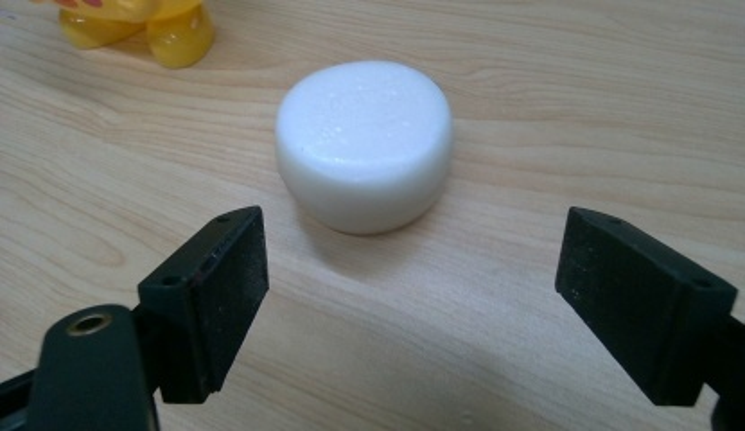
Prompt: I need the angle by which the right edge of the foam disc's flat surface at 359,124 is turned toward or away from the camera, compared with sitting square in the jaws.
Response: 1° toward

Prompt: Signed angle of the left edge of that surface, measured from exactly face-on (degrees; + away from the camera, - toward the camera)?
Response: 4

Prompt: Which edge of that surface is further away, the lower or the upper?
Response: upper

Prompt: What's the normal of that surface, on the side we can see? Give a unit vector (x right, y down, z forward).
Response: (-0.03, -0.51, -0.86)

